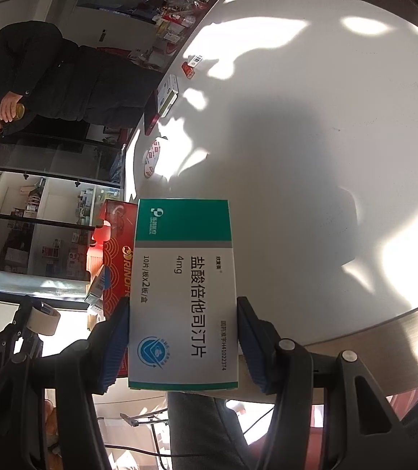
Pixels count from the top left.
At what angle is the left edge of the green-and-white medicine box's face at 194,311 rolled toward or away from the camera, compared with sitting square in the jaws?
1 degree toward.
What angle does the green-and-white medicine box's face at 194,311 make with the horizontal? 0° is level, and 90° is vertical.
62 degrees.
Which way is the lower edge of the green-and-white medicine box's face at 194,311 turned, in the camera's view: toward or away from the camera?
Toward.
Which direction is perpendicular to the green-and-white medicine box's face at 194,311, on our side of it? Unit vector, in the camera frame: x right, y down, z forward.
(0.13, -0.48, -0.87)
